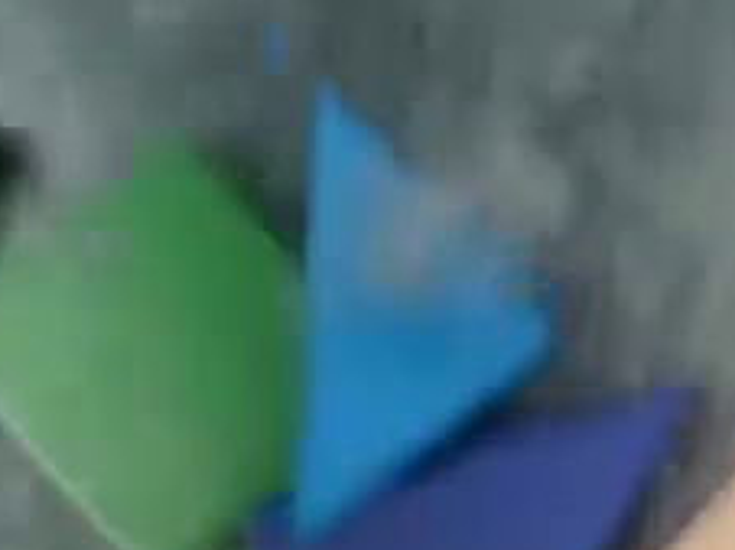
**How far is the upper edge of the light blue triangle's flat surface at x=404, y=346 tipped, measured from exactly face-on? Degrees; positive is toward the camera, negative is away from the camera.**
-9

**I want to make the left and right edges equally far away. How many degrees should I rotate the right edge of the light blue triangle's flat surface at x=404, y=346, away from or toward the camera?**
Turn it away from the camera by 3 deg.

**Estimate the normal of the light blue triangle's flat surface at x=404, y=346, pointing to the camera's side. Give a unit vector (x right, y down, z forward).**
[-0.06, -0.20, -0.98]

